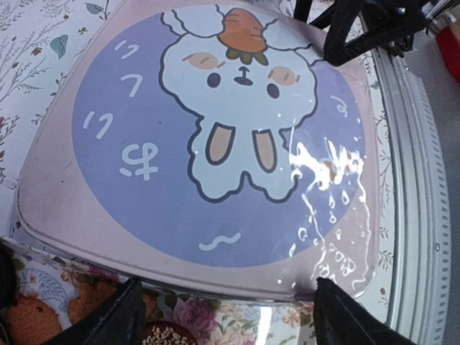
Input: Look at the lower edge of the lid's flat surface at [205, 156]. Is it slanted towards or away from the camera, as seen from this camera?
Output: towards
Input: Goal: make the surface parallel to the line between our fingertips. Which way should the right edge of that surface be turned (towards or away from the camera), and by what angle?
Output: turn it towards the camera by 13 degrees
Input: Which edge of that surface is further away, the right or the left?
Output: right
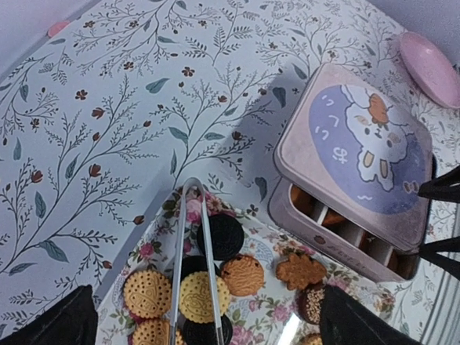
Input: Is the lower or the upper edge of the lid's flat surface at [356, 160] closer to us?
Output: lower
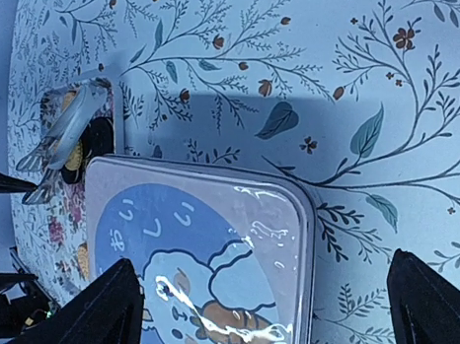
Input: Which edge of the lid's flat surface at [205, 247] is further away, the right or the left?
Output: left
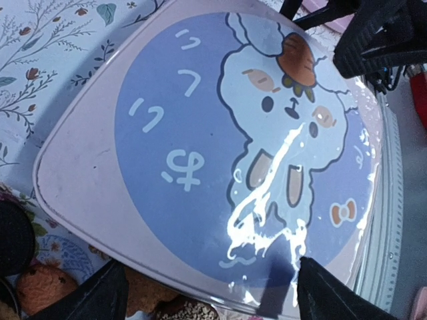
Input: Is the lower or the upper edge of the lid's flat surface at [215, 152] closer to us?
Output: lower
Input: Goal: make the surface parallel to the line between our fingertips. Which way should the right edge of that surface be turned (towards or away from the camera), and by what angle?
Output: turn it towards the camera by 18 degrees
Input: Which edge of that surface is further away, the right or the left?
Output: right
